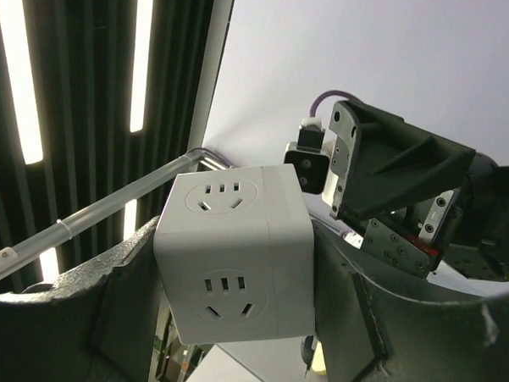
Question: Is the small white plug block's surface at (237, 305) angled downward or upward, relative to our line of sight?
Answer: Down

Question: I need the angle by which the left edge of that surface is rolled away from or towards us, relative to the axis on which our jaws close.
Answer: Away by 1°

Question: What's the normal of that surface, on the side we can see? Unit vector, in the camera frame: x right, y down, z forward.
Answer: x=0.01, y=0.42, z=-0.91

